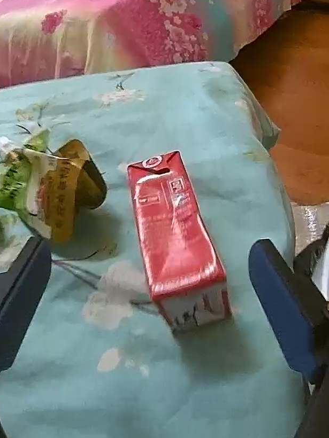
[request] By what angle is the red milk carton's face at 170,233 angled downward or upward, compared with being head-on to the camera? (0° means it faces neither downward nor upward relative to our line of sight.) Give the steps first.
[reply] Normal (right, down, forward): (-0.20, -0.61, -0.76)
Result: 36° up
